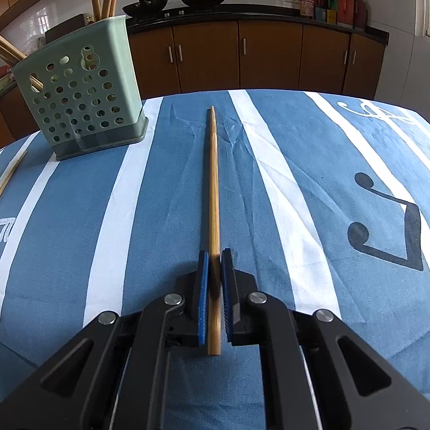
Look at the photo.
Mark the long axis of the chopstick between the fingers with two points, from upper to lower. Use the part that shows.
x=213, y=106 and x=215, y=355
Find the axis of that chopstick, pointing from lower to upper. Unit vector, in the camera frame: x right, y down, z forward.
x=-0.01, y=-0.80, z=0.60
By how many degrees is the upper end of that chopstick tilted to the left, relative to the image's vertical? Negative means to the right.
1
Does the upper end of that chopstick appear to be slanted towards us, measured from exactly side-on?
No.
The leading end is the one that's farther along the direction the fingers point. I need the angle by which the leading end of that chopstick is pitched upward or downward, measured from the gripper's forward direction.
35 degrees upward.
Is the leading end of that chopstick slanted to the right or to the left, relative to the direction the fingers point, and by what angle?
1 degree to the left.
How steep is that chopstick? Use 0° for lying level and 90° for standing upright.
0 degrees.
